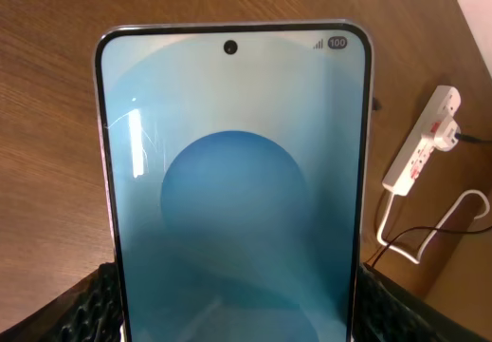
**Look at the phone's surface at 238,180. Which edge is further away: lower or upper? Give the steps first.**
Normal (right, down, forward): x=0.01, y=0.20, z=-0.98
Result: the lower edge

